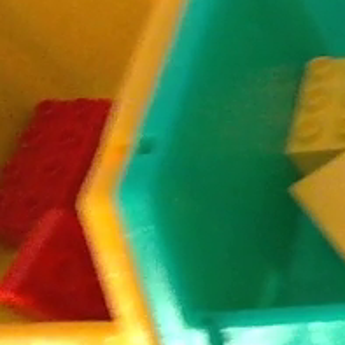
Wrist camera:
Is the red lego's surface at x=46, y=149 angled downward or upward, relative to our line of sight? Up.
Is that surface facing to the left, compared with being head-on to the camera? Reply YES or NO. YES
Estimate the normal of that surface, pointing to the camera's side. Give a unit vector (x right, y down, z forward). [-0.47, -0.57, -0.67]
